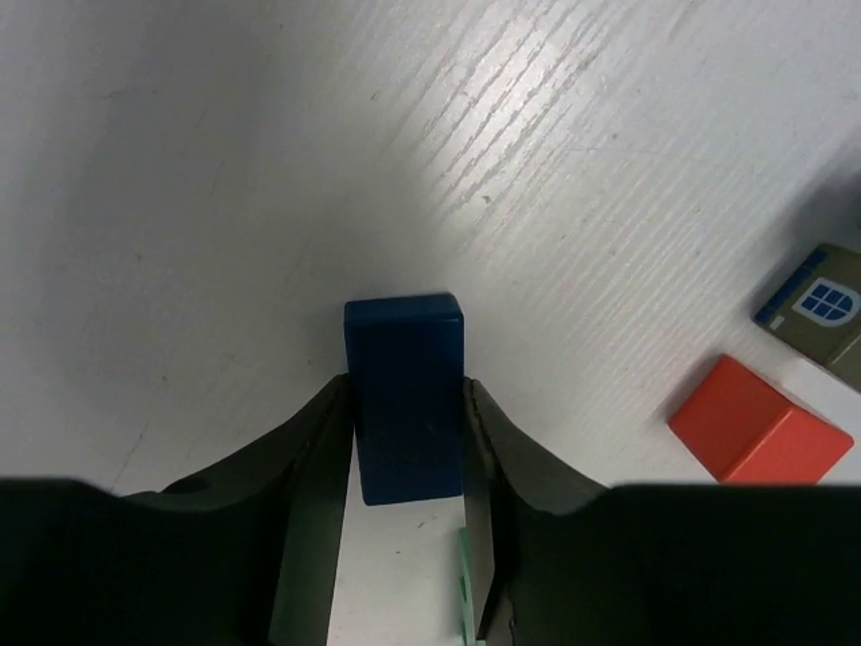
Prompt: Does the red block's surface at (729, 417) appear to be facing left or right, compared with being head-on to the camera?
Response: left

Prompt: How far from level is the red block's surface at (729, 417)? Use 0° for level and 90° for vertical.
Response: 88°

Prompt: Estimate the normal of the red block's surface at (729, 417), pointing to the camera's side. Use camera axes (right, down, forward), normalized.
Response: x=-0.86, y=-0.39, z=-0.34

